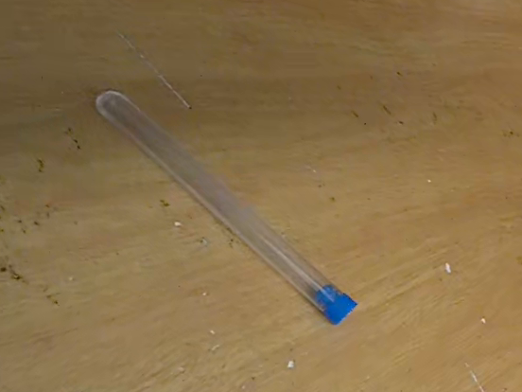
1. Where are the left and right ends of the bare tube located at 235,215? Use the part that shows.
101,94 and 346,315
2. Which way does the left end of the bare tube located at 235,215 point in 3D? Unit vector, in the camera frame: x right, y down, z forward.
(-0.68, -0.72, 0.15)
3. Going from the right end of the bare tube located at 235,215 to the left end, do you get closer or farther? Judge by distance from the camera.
Farther
